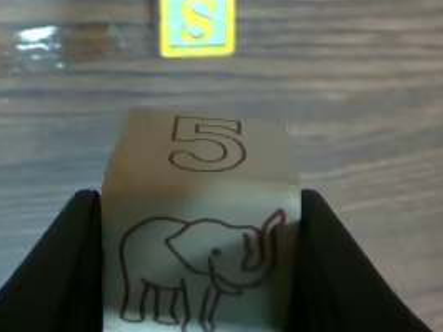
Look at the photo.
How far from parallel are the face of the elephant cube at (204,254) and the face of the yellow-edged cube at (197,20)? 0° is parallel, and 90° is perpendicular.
11°

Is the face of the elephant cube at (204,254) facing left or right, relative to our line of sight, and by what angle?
0°

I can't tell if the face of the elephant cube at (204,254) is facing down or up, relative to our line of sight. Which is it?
Down

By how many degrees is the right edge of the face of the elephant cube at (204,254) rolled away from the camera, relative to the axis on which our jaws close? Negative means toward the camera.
-2

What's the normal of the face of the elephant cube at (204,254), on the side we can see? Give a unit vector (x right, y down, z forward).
(0.04, 0.26, -0.96)

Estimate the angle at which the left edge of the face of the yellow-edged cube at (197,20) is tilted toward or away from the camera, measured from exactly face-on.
8° toward the camera

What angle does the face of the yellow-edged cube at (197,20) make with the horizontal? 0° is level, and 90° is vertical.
1°

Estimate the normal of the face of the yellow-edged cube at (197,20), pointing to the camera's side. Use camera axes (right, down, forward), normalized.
(0.17, 0.38, -0.91)

